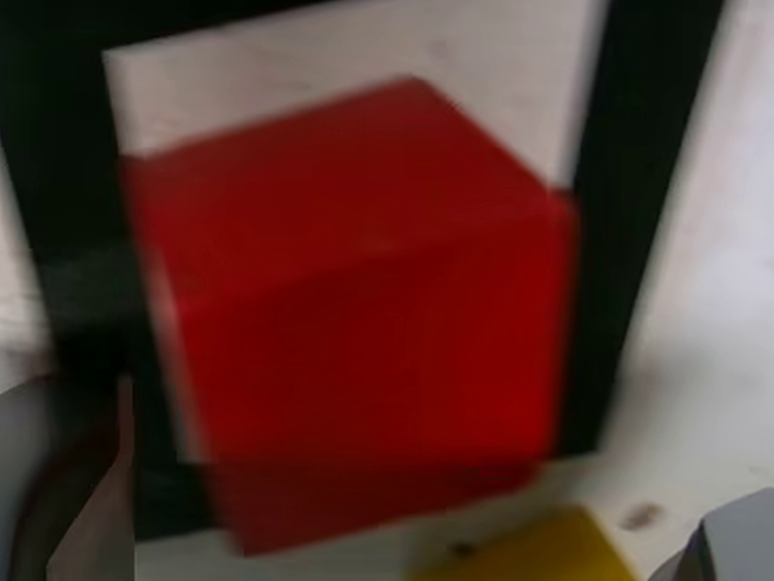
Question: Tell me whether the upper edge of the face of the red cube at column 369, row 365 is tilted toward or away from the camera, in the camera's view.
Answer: Toward.

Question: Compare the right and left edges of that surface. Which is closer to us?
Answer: Left.

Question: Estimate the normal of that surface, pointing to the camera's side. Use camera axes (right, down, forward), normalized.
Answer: [0.31, 0.45, -0.84]

